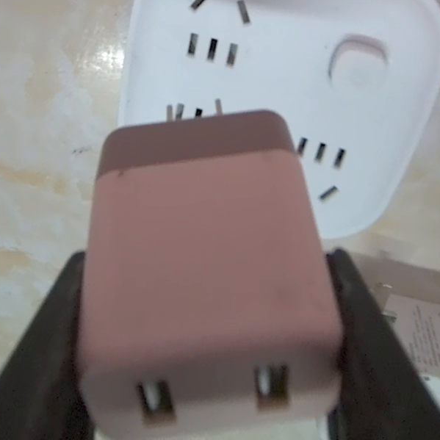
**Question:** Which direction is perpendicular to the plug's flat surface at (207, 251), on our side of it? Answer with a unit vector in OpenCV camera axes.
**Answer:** x=-0.07, y=-0.58, z=-0.81

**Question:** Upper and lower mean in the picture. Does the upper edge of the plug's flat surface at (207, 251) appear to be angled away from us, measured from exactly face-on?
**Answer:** Yes

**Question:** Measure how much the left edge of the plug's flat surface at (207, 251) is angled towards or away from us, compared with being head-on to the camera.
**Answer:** 6° away

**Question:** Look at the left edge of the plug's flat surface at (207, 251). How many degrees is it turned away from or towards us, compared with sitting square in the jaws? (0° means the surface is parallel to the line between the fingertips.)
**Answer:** 5° away

